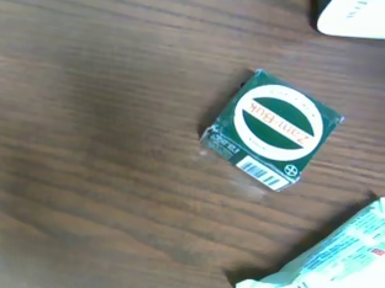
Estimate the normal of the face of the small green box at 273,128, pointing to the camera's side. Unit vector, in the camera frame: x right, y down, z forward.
[0.29, -0.37, -0.88]
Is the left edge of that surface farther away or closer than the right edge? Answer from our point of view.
Closer.
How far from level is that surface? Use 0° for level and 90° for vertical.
3°.
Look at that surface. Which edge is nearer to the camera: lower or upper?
Lower.
